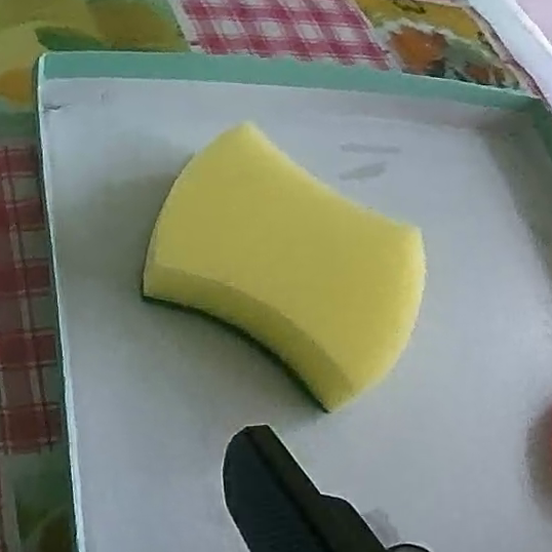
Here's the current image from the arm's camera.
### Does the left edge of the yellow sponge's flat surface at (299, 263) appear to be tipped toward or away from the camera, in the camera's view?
toward the camera

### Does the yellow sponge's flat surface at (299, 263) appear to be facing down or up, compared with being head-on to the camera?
up

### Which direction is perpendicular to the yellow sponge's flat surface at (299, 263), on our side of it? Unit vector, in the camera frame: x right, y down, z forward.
x=0.35, y=-0.43, z=-0.83

